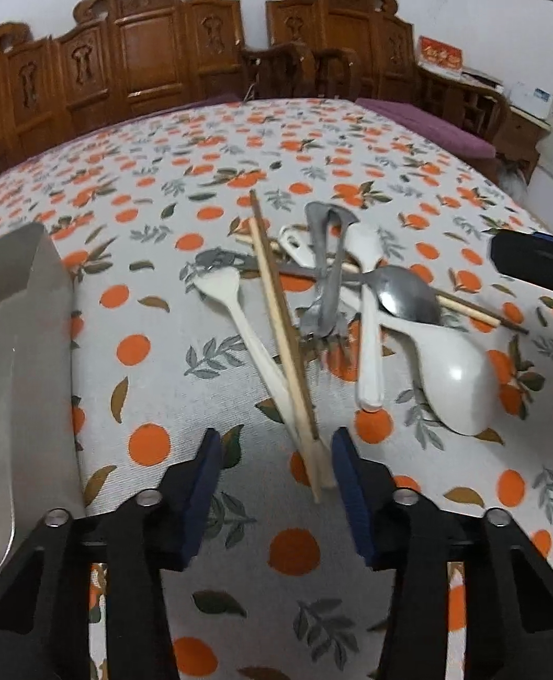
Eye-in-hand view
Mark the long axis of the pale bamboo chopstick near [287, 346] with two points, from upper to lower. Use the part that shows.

[247, 191] and [325, 501]

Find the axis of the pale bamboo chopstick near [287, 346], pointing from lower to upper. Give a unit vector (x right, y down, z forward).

[-0.18, -0.80, 0.57]

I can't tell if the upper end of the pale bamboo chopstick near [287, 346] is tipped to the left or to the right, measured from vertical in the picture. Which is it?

Left

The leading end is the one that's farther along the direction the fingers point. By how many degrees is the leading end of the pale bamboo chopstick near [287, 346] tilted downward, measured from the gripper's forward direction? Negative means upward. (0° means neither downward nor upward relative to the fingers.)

-42

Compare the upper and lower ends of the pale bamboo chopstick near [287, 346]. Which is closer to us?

Lower

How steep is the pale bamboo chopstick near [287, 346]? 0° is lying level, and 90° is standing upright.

0°

